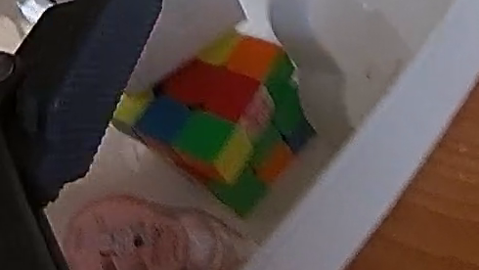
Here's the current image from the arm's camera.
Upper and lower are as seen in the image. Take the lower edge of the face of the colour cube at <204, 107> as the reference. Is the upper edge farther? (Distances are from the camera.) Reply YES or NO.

YES

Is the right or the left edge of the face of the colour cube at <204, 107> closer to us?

the right edge

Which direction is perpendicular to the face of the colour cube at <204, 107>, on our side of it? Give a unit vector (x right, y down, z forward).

x=-0.28, y=-0.37, z=-0.89

